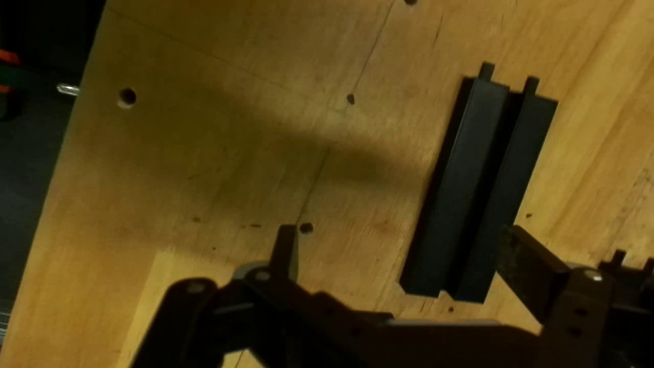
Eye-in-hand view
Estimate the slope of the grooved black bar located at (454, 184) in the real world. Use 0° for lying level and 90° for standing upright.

0 degrees

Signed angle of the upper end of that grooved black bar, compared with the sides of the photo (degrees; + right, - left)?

18

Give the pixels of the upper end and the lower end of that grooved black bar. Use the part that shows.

(492, 64) and (418, 296)

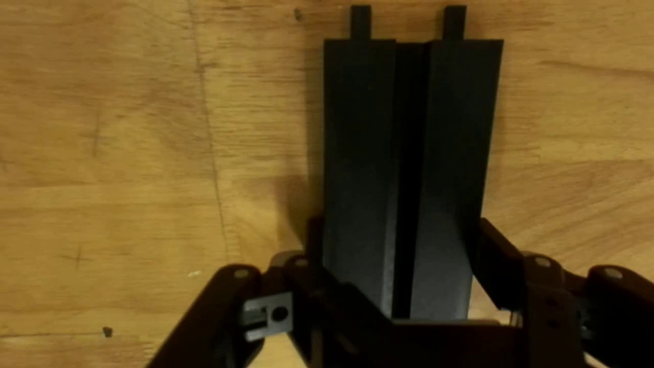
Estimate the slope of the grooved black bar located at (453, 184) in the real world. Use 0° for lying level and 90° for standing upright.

3 degrees

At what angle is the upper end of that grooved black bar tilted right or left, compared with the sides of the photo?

Right by 7 degrees

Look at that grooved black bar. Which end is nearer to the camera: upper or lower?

The upper end

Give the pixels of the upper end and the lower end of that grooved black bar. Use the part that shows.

(470, 40) and (437, 323)

